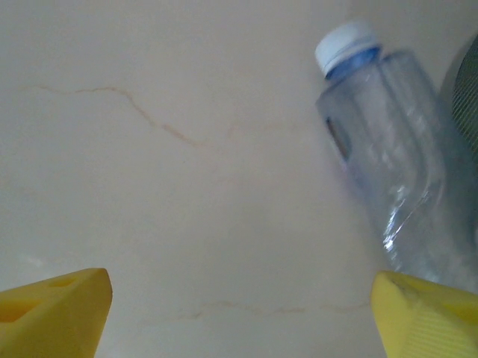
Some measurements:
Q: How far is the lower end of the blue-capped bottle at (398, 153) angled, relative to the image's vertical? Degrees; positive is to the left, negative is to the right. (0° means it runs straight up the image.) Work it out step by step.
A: Ends: lower (457, 295); upper (343, 24)
Result: -23
